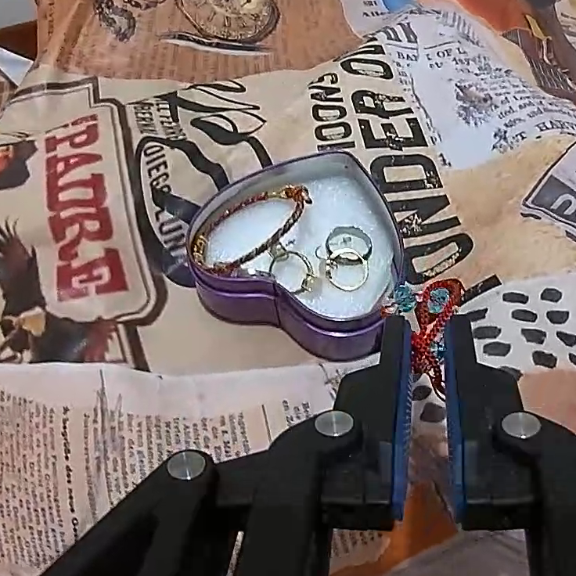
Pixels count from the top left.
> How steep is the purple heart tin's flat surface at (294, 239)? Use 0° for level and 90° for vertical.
2 degrees.
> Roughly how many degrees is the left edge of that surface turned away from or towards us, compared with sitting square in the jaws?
11 degrees towards.
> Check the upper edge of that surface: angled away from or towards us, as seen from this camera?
Away.
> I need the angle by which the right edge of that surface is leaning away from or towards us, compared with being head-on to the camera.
1 degree towards.
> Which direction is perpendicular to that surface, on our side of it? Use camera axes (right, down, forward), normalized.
x=-0.03, y=-0.52, z=-0.85
